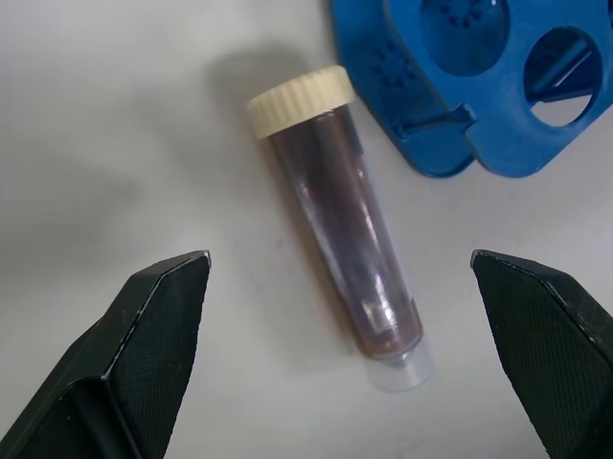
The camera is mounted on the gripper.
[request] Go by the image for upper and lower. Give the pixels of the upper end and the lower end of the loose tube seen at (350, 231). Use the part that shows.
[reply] (289, 80) and (412, 387)
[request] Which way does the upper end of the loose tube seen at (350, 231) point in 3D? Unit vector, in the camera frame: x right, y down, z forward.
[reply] [-0.38, -0.88, -0.30]
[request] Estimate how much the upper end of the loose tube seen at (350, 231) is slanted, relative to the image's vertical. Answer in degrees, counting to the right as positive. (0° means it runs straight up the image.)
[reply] -22
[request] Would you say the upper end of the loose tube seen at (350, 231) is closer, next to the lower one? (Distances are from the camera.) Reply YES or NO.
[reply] YES
